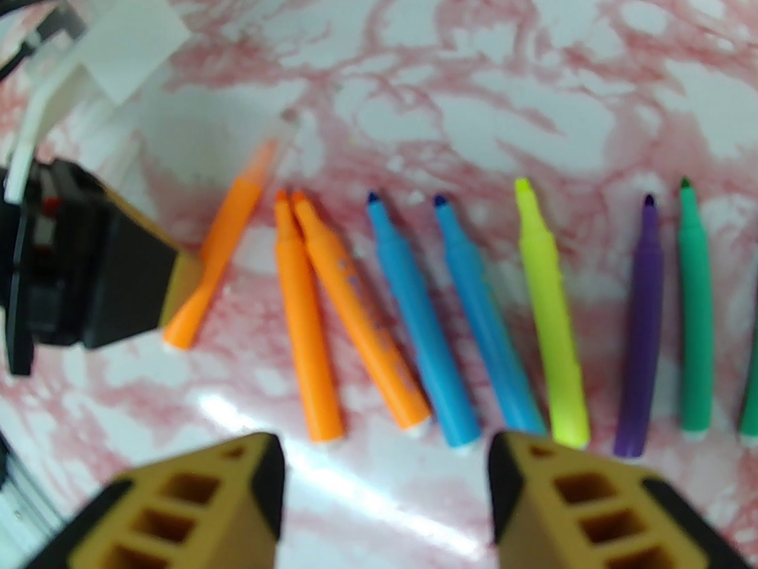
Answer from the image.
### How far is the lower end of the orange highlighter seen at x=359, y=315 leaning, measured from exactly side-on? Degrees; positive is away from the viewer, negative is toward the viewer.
-9

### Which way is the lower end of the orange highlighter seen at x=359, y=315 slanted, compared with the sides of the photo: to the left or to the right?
To the right

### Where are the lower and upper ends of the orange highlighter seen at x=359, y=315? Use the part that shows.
x=423, y=434 and x=298, y=192

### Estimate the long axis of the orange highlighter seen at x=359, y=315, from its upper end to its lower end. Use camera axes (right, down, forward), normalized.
[0.46, 0.87, -0.18]

